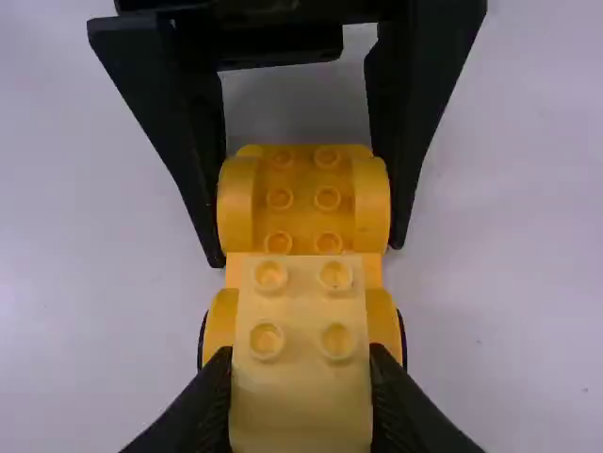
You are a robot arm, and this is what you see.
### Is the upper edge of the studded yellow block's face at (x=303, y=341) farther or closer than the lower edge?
Farther.

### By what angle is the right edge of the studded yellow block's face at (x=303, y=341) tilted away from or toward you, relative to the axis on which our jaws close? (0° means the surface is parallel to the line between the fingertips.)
1° away.

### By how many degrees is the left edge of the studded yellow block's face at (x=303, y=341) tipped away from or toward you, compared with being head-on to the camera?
0°.

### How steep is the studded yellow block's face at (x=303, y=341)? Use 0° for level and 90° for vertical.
10°.

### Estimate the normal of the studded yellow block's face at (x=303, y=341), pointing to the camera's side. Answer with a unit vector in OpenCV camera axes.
[0.00, -0.51, -0.86]

